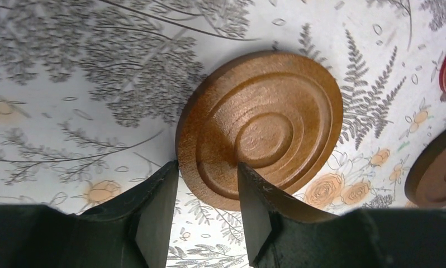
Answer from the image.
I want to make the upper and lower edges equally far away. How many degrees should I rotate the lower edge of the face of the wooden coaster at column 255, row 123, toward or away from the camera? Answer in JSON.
{"turn": "toward", "degrees": 27}
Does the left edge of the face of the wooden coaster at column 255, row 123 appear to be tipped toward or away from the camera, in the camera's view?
Toward.
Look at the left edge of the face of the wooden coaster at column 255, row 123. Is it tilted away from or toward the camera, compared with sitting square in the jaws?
Toward.
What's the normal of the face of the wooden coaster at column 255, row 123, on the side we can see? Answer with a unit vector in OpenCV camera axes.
(0.30, 0.45, -0.84)
